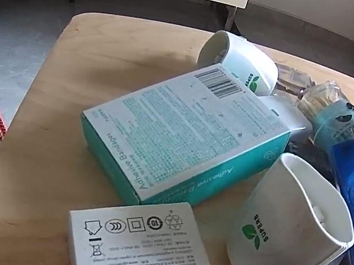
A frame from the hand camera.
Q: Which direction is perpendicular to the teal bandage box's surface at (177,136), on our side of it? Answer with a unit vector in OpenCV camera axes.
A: [0.11, -0.60, -0.79]
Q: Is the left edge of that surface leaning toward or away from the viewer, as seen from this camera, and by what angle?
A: 8 deg toward
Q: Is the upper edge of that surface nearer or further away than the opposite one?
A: Further away
